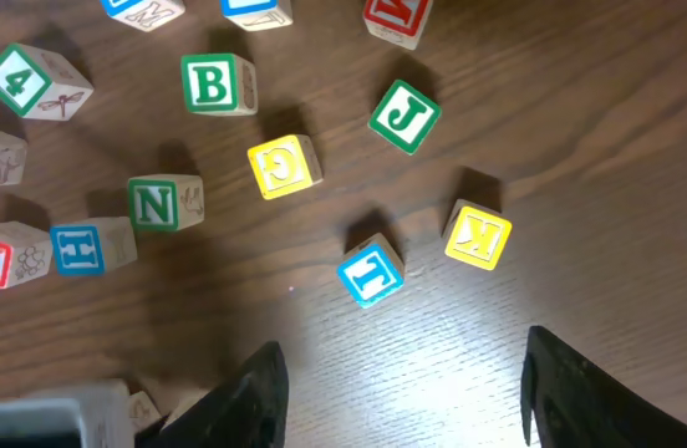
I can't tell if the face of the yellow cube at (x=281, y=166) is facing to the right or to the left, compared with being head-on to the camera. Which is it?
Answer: to the left
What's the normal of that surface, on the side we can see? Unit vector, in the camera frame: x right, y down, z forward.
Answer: [-0.16, 0.24, -0.96]
